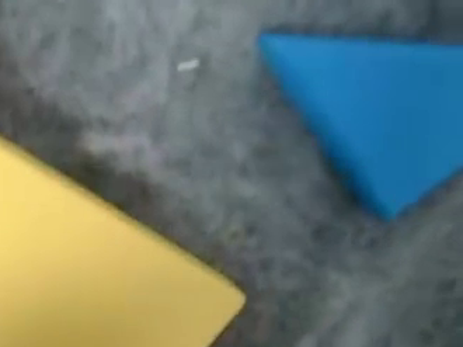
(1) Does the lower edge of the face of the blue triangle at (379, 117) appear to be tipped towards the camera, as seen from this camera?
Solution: Nope.
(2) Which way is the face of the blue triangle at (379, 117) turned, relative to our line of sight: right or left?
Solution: Right.
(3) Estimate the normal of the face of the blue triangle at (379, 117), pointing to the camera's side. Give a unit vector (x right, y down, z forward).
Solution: (0.27, 0.20, -0.94)
